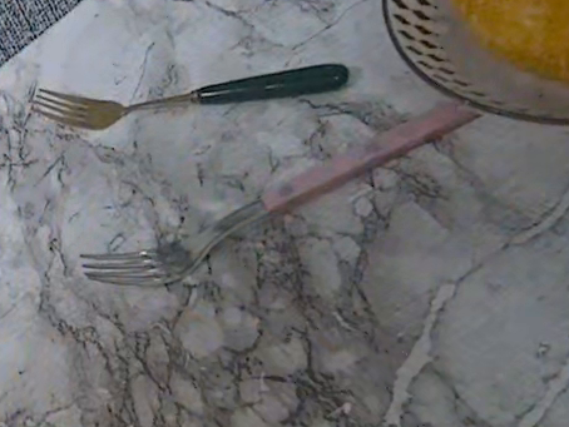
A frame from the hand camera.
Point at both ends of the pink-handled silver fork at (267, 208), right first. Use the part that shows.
(473, 100) and (92, 299)
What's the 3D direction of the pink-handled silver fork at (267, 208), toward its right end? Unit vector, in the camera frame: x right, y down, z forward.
x=0.89, y=-0.44, z=0.10
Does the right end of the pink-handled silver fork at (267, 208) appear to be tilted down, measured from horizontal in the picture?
no
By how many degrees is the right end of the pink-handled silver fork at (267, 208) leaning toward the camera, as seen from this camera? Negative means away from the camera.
-5
